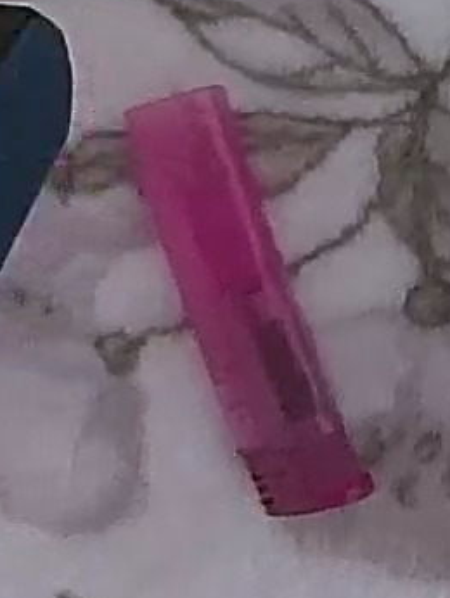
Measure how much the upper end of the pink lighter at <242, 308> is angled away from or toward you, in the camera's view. 7 degrees toward me
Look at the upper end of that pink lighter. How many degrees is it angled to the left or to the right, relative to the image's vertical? 20 degrees to the left
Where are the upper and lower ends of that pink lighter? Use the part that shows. <170, 95> and <326, 513>
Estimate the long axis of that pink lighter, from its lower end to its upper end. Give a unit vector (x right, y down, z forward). [-0.31, -0.95, -0.10]
